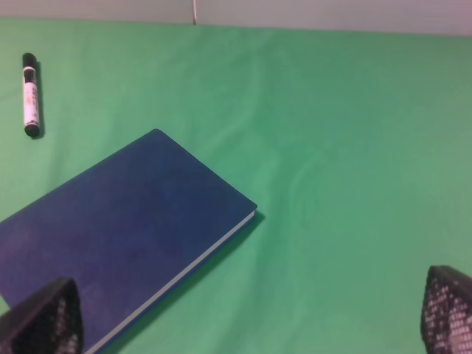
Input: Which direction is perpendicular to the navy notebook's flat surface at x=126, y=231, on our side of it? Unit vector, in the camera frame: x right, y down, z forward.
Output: (0.02, -0.66, -0.75)
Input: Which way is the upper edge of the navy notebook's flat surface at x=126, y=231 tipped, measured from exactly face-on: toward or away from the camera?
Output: Away.
